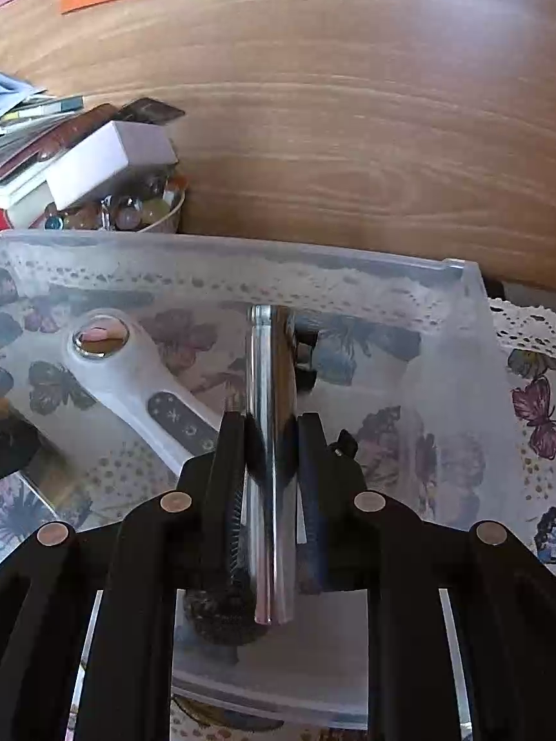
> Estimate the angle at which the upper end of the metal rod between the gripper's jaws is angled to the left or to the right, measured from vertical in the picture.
1° to the left
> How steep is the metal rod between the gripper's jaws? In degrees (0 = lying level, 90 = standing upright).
11°
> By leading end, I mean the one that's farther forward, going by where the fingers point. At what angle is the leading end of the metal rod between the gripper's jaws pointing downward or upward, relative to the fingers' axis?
41° upward
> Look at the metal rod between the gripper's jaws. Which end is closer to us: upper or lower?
The lower end
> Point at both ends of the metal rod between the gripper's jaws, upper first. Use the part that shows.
(x=269, y=305) and (x=273, y=624)
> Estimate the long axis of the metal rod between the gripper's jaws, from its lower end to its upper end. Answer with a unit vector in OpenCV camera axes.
[-0.02, -0.88, 0.47]
